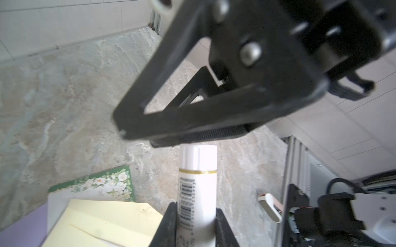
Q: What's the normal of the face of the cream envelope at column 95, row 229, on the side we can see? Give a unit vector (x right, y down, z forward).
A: x=0.41, y=-0.47, z=-0.78
